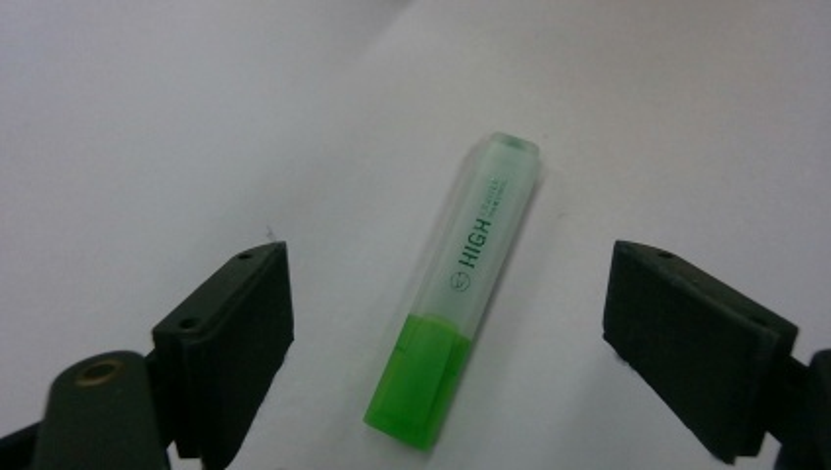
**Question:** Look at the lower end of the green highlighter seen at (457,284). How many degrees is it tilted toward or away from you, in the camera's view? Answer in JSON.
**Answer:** {"direction": "toward", "degrees": 14}

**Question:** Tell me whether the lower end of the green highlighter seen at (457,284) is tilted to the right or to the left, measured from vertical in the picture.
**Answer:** left

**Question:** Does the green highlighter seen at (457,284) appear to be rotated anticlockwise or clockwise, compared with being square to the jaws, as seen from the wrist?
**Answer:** clockwise

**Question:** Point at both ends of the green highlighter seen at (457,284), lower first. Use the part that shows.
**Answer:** (397,438) and (514,137)

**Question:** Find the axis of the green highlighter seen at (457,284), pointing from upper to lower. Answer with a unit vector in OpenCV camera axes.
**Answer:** (-0.38, 0.88, -0.27)

